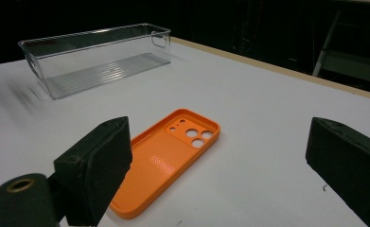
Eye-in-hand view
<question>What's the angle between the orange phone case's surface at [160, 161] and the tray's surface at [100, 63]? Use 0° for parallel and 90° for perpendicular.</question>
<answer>88 degrees</answer>
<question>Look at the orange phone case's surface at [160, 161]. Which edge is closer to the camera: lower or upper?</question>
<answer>The lower edge</answer>
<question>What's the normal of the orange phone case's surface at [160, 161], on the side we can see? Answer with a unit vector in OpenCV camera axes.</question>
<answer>[0.00, -0.81, -0.59]</answer>
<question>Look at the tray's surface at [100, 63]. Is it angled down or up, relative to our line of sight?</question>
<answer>Down</answer>
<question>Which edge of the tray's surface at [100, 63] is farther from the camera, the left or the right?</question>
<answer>The right edge</answer>
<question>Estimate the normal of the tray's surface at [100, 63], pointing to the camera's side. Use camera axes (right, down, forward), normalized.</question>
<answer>[0.69, 0.44, -0.57]</answer>
